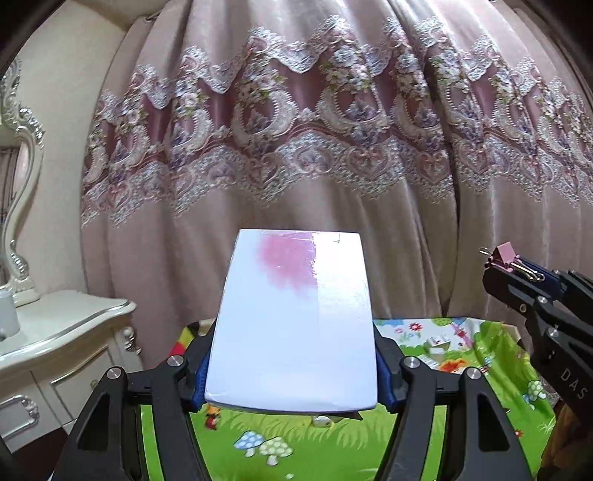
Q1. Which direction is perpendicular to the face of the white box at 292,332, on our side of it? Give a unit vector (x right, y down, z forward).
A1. (0.00, -0.68, -0.73)

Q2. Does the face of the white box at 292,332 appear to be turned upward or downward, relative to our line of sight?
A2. Upward.

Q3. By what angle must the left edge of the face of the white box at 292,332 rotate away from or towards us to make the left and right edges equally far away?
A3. Turn it towards us by 1°.

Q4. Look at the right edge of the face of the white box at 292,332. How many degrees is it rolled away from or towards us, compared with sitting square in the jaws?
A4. Towards us by 2°.

